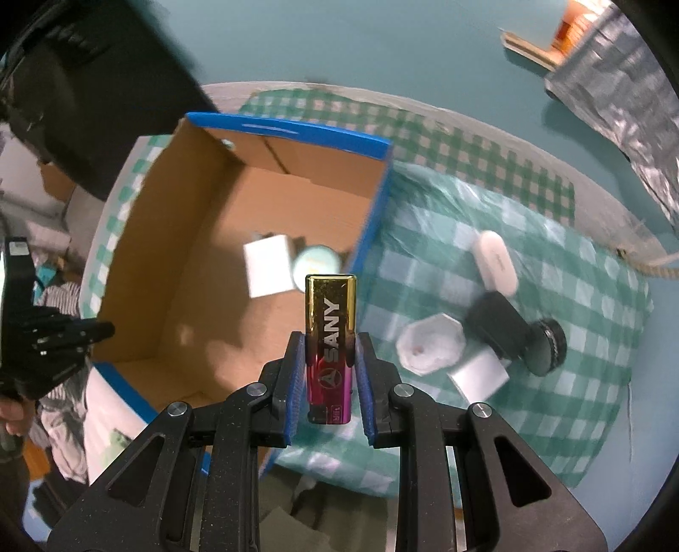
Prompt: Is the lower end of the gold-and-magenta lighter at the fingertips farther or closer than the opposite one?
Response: Farther

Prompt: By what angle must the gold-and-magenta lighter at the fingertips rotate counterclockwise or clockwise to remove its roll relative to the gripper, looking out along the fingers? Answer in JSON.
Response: {"turn": "CCW", "degrees": 2}

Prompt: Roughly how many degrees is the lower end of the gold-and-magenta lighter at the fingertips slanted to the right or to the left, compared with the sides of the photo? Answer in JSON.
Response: {"direction": "left", "degrees": 2}

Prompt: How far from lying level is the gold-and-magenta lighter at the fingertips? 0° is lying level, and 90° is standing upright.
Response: 13 degrees

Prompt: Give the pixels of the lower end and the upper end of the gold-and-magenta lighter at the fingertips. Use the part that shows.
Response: <327, 424> and <332, 274>

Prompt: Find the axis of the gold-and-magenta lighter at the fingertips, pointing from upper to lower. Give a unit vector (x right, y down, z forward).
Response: [-0.04, 1.00, 0.08]

